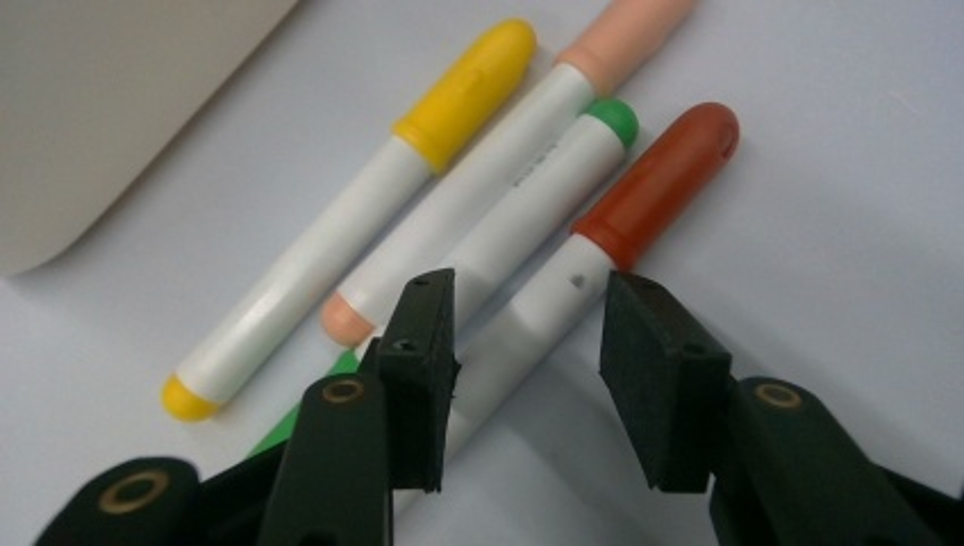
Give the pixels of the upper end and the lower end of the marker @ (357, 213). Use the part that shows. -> (526, 24) and (176, 417)
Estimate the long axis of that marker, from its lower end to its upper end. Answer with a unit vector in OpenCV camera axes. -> [0.65, -0.75, 0.06]
